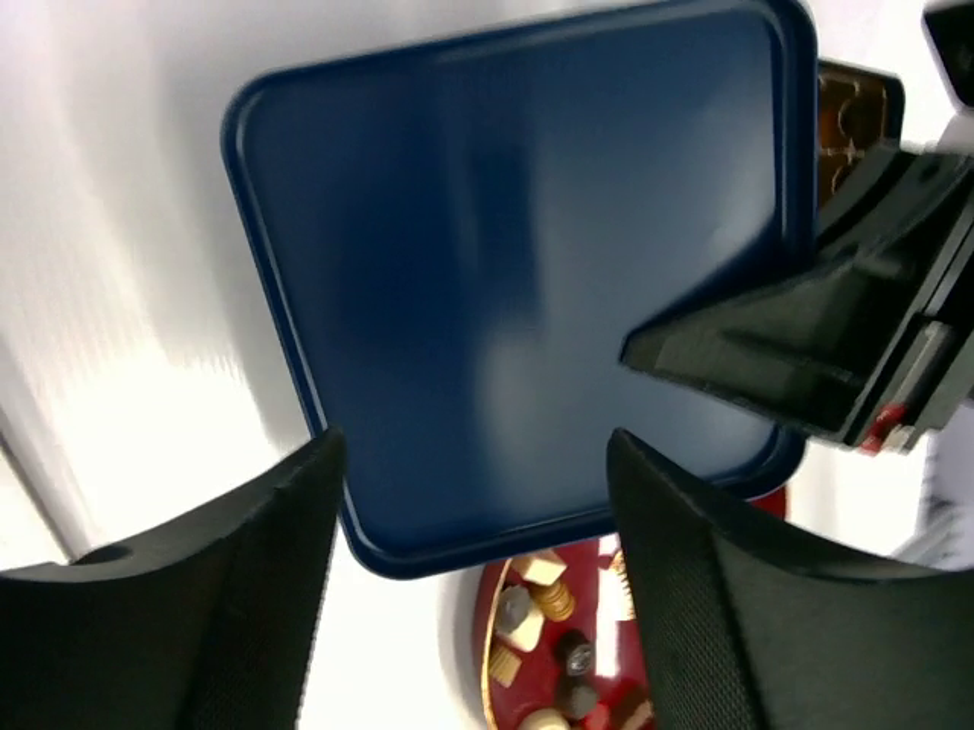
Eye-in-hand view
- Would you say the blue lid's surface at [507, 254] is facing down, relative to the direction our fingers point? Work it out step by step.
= Normal (right, down, forward): x=0.12, y=0.33, z=-0.94
Fingers: x=-0.01, y=-0.77, z=0.64
Result: No.
